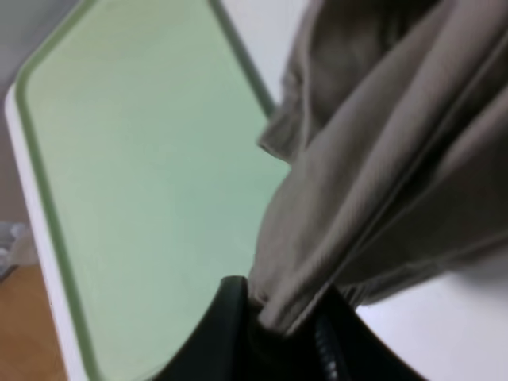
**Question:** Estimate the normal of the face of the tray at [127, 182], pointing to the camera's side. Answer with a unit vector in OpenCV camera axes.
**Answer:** x=-0.54, y=-0.14, z=-0.83

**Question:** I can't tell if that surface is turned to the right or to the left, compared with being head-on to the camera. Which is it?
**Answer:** Left

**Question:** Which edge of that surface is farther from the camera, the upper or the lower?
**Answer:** Upper

